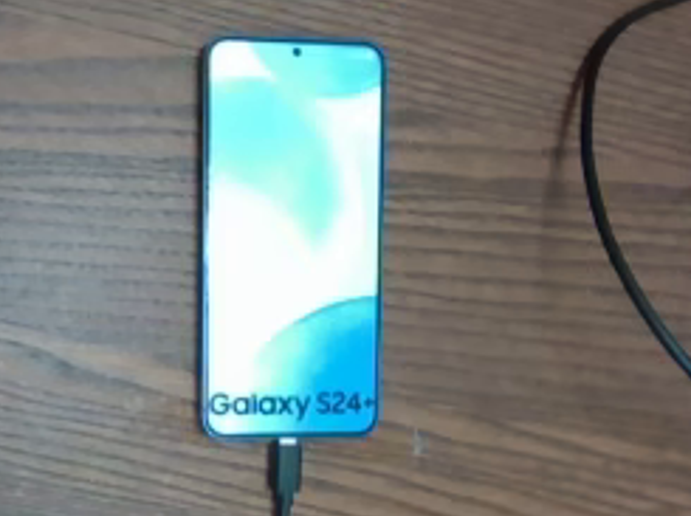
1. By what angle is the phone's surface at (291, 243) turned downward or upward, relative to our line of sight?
upward by 8 deg
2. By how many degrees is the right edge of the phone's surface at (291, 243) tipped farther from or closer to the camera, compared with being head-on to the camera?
farther from the camera by 24 deg
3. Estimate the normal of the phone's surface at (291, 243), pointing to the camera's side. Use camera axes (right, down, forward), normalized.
x=0.45, y=-0.12, z=-0.89
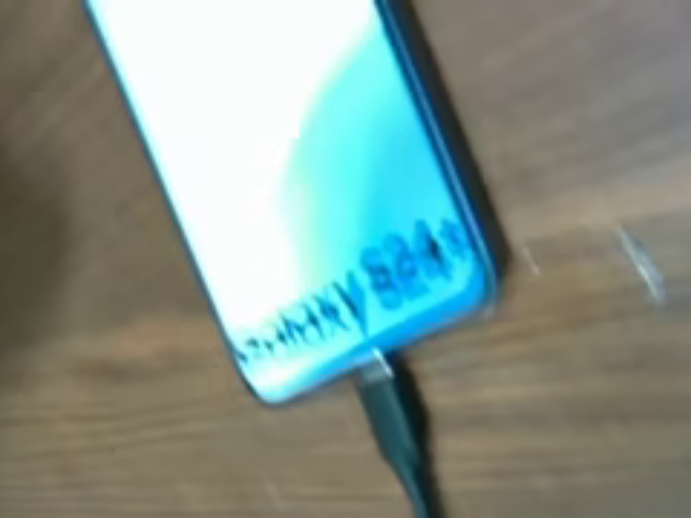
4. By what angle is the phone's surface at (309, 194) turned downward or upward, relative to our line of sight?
downward by 6 deg
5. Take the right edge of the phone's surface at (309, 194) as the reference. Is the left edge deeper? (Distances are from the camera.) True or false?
true
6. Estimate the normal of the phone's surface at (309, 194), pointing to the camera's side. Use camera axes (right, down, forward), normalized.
x=-0.62, y=0.12, z=-0.77
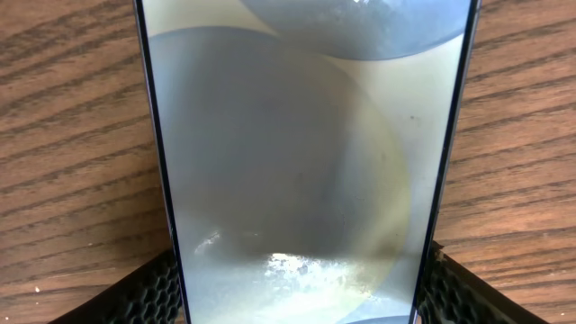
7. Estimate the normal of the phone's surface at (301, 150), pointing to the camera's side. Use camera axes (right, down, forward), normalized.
x=-0.02, y=0.33, z=-0.94
